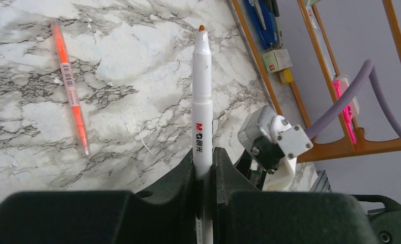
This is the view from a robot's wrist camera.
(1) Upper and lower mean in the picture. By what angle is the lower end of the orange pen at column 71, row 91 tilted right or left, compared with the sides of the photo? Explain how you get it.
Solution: Ends: lower column 87, row 156; upper column 53, row 18
Result: right by 14°
